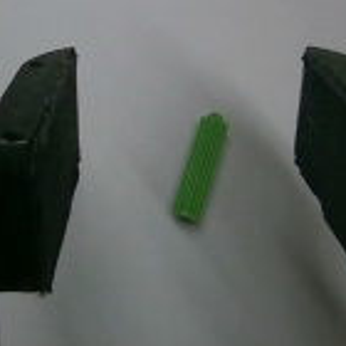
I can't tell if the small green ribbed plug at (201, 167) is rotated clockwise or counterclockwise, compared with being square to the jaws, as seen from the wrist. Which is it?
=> Clockwise
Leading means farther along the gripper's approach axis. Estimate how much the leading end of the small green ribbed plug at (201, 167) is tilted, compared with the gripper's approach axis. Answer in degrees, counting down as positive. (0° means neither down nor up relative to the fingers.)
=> -52
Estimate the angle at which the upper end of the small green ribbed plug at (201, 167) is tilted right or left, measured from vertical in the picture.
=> Right by 17 deg
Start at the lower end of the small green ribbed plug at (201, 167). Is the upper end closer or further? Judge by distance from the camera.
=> Further
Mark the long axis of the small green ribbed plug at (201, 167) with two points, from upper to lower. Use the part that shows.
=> (218, 114) and (184, 221)
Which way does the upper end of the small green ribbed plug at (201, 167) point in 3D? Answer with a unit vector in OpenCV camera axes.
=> (0.32, -0.93, 0.16)
